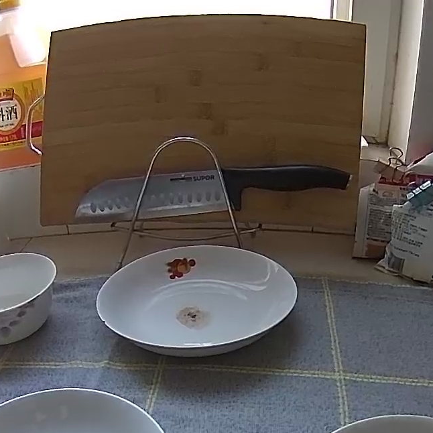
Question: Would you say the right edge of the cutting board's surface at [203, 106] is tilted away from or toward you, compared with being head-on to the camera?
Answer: Toward

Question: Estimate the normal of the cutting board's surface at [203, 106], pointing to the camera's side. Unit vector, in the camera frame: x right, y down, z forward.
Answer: [-0.11, 0.00, -0.99]

